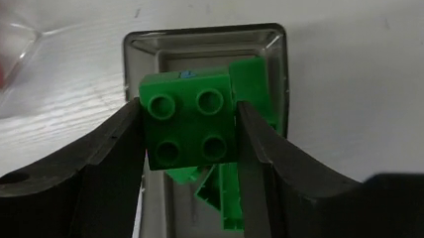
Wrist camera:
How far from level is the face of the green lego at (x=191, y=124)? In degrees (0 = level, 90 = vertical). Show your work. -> Normal (right, down, forward): x=0.02, y=0.16, z=-0.99
Up: x=-0.06, y=0.10, z=-0.99
Result: 6°
